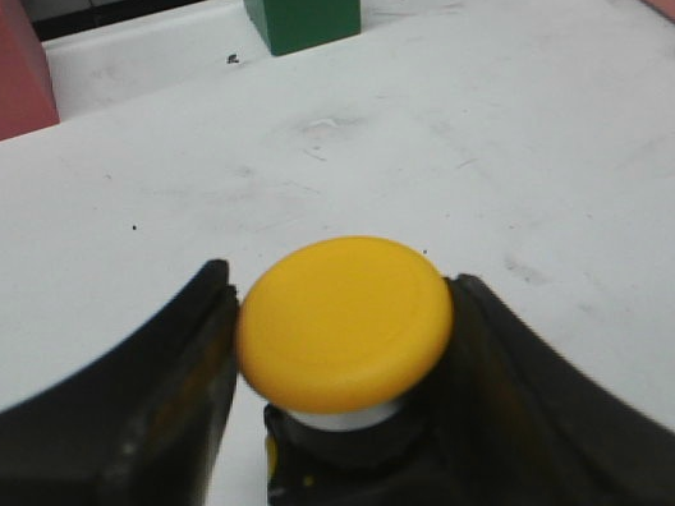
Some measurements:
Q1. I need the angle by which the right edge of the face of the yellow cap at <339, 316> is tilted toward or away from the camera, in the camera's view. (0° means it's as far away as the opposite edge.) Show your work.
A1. Normal (right, down, forward): (-0.08, -0.71, -0.70)
Result: 6 degrees toward the camera

